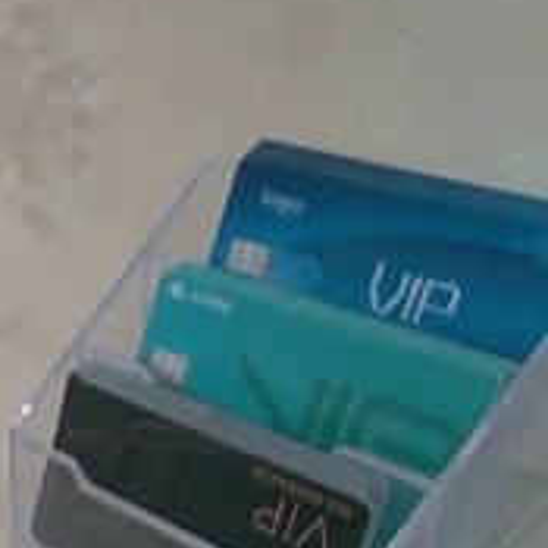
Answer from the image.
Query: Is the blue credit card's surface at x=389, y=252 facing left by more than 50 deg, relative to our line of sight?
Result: Nope.
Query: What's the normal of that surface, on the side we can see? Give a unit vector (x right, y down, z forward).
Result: [-0.48, -0.01, -0.88]
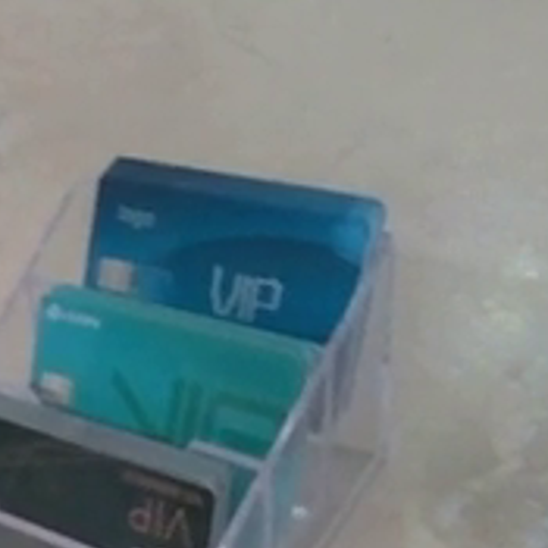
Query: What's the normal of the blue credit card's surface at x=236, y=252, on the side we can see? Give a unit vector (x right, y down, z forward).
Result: [-0.47, -0.01, -0.88]
